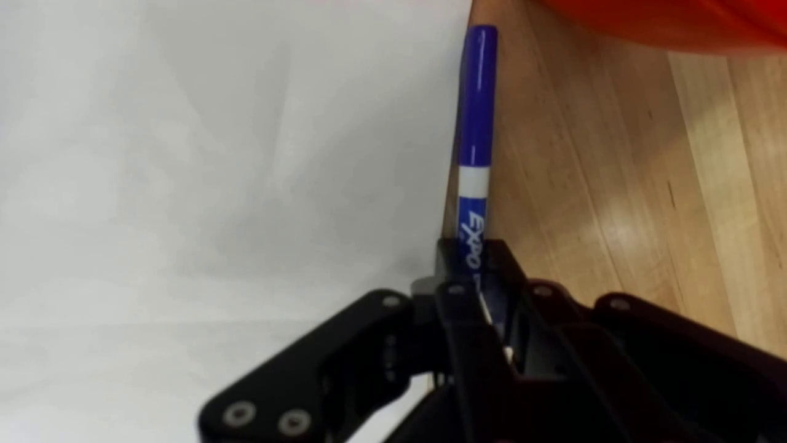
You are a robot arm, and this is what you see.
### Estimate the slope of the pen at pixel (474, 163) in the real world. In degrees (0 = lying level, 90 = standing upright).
4°

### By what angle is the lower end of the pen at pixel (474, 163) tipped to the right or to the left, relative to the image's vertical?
to the left by 2°

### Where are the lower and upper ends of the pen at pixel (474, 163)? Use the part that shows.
(469, 290) and (479, 25)

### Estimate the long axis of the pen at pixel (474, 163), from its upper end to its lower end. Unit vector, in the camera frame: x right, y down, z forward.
x=-0.01, y=0.99, z=0.14

